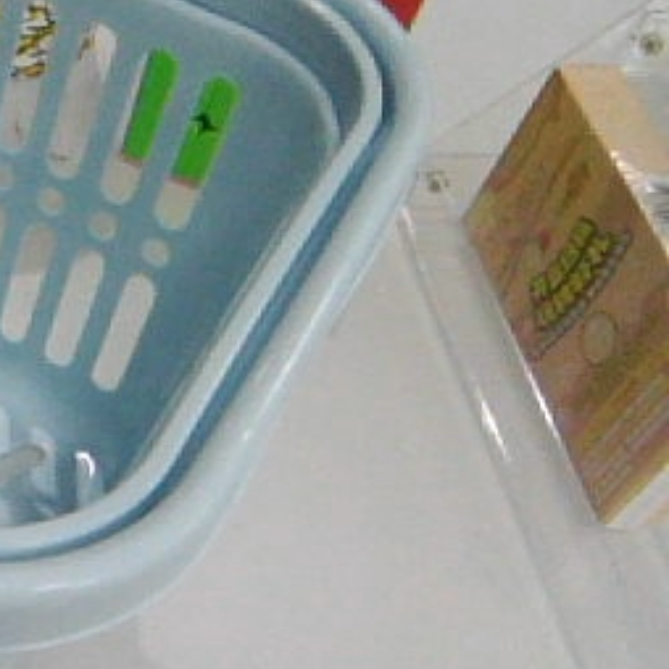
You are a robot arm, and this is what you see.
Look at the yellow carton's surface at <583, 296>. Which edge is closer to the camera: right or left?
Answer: The right edge.
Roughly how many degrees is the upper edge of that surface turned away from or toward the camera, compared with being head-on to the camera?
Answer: Away from the camera by 5°.
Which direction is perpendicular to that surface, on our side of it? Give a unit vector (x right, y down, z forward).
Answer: (-0.90, -0.04, -0.44)
